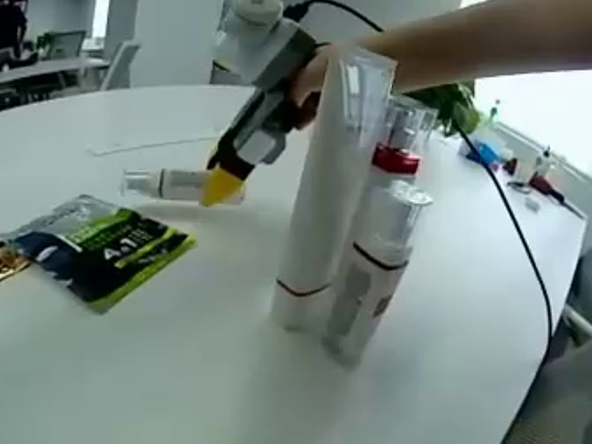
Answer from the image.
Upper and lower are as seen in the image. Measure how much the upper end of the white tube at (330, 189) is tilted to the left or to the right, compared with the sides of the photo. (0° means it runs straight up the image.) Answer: Right by 16 deg
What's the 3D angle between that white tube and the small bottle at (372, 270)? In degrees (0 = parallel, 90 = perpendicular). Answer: 3 deg
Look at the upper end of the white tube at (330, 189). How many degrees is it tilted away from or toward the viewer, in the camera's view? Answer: Toward by 22 deg
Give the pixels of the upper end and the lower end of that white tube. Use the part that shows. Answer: (368, 51) and (289, 328)
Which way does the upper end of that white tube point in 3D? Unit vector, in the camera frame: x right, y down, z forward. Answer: (0.22, -0.88, -0.42)
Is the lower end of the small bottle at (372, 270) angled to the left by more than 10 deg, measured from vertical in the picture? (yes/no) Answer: Yes
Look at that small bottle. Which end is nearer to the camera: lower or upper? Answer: Upper
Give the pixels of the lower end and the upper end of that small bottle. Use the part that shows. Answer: (336, 358) and (404, 181)
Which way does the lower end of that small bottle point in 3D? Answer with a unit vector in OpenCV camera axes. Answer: (-0.21, 0.90, 0.38)
